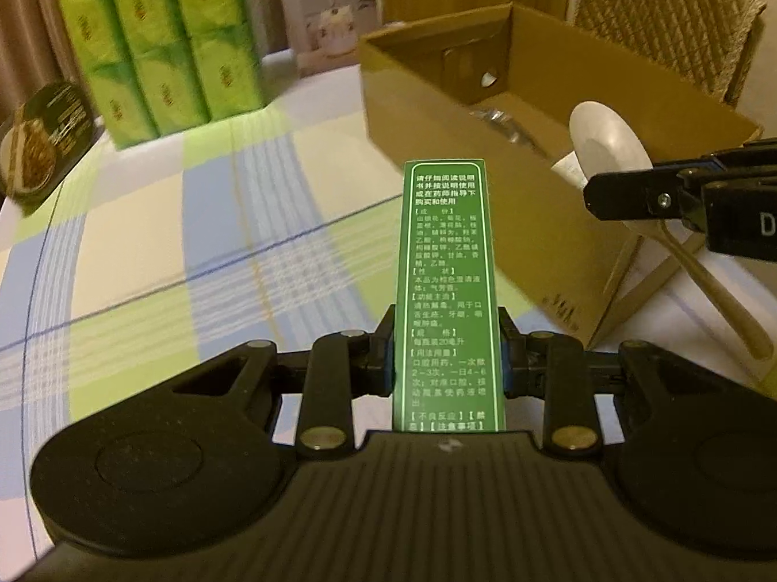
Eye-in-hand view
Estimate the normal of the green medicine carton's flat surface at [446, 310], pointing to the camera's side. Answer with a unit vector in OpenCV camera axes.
[-0.11, -0.45, -0.88]

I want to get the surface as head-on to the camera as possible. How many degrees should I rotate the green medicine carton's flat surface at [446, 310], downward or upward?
Turn it 24° down.

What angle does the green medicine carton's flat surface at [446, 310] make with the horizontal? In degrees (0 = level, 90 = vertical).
8°.

